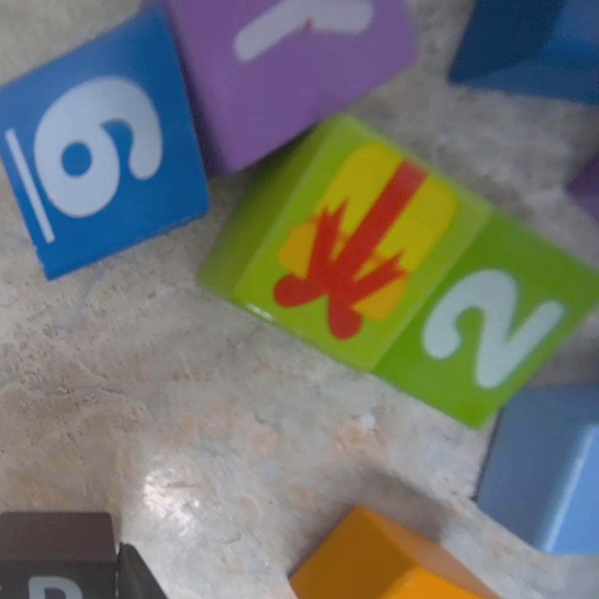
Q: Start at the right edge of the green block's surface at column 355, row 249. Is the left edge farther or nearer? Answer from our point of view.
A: nearer
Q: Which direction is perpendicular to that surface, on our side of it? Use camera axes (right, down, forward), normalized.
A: x=0.49, y=0.22, z=-0.84
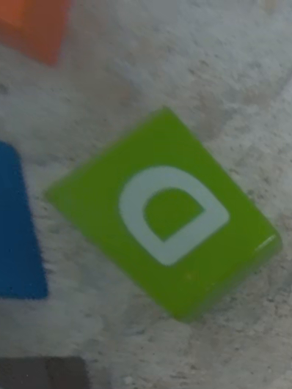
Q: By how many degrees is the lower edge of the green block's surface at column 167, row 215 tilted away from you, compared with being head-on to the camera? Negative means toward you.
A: -11
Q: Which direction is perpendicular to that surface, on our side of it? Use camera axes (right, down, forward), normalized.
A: x=-0.19, y=-0.20, z=-0.96
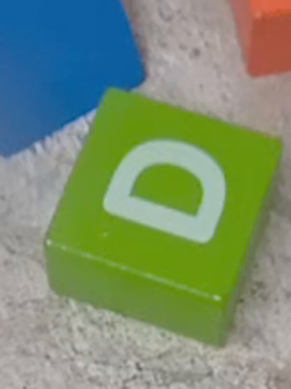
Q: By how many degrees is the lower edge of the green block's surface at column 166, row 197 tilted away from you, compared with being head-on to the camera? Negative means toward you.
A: -31
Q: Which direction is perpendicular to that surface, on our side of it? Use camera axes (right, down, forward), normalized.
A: x=-0.01, y=-0.52, z=-0.86
